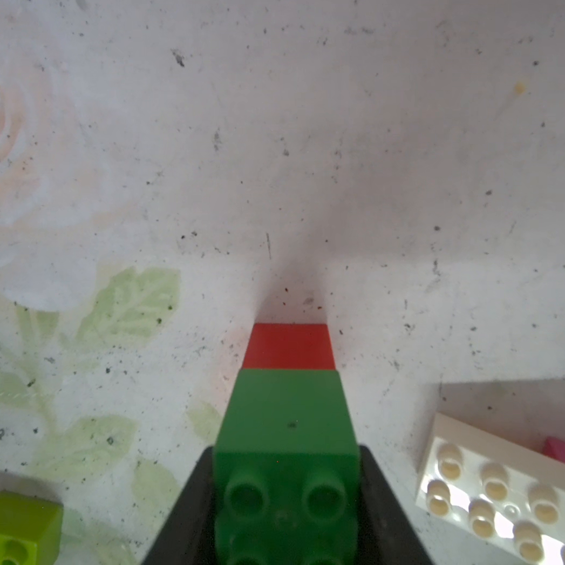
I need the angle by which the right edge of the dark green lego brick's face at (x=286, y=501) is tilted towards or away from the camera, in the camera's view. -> away from the camera by 1°
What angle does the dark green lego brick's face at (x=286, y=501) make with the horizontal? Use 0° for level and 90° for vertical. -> 12°
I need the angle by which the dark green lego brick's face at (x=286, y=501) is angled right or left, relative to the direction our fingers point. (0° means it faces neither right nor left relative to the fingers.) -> right by 1°
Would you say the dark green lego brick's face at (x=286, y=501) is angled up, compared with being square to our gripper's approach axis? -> yes
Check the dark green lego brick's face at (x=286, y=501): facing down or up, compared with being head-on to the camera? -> down
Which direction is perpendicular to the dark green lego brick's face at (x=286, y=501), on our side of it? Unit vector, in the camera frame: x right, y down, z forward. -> (0.00, 0.08, -1.00)
